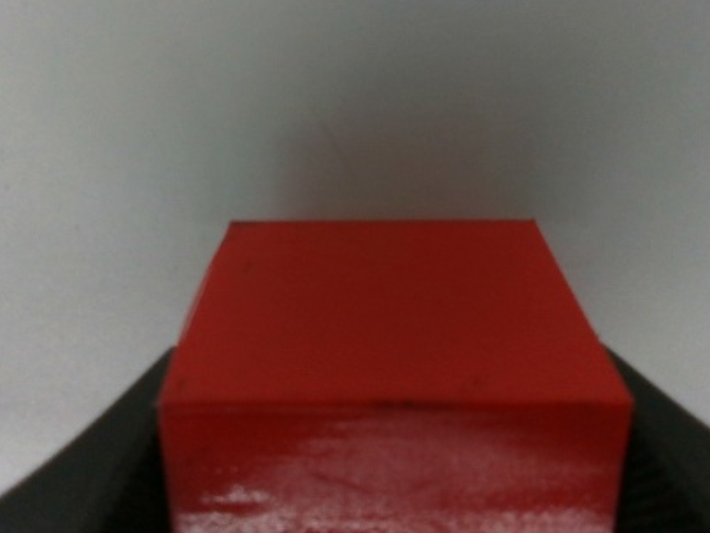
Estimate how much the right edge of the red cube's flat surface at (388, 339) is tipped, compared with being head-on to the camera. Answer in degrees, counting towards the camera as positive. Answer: -6
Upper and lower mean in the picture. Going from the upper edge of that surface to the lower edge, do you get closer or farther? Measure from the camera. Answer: closer
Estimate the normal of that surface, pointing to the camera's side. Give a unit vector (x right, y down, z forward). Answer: (0.04, -0.88, -0.47)
